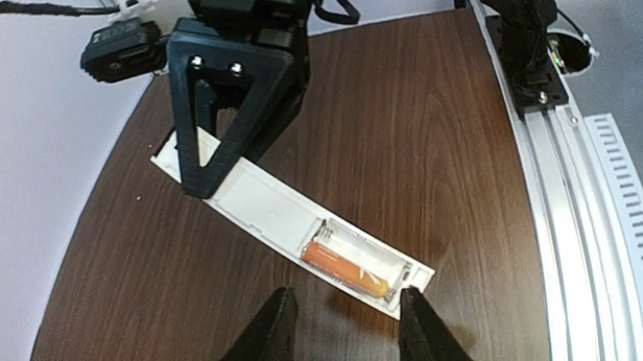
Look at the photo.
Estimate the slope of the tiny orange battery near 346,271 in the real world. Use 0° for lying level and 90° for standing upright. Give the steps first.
Ends: right 387,293; left 306,248
Axis, left to right (right, down, forward): x=0.86, y=0.51, z=-0.03
Up: x=-0.34, y=-0.52, z=-0.78
Result: 33°
